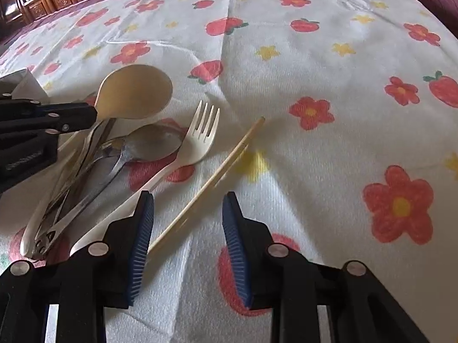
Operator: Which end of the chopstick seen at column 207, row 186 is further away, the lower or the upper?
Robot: upper
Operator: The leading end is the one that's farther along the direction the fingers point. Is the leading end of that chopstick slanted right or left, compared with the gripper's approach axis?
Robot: right
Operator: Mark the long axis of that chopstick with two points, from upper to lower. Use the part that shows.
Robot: column 264, row 117 and column 147, row 253
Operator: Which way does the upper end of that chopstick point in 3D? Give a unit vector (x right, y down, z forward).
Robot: x=0.59, y=-0.72, z=0.36
